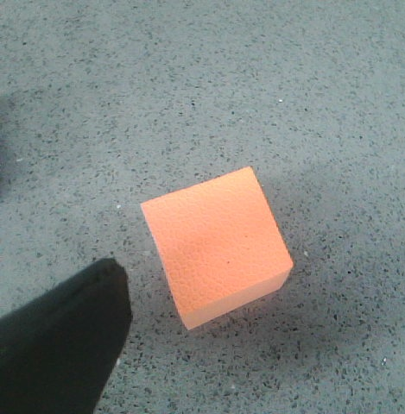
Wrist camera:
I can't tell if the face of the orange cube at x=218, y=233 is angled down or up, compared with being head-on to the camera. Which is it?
up
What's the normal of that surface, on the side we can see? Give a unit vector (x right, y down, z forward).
[-0.03, -0.35, -0.94]
